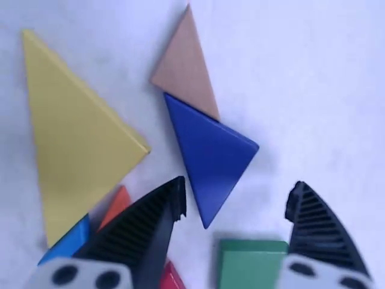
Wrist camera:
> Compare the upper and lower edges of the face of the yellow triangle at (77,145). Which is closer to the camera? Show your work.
Normal (right, down, forward): x=-0.02, y=0.30, z=-0.95
Result: Upper.
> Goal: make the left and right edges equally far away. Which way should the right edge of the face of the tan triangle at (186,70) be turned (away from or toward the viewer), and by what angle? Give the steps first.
Normal (right, down, forward): x=0.05, y=0.28, z=-0.96
Result: Turn it toward the viewer by 2 degrees.
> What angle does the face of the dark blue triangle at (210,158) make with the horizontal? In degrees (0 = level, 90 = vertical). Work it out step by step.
Normal (right, down, forward): x=0.02, y=0.25, z=-0.97
Up: x=0.02, y=0.27, z=-0.96
Result: 1 degree.
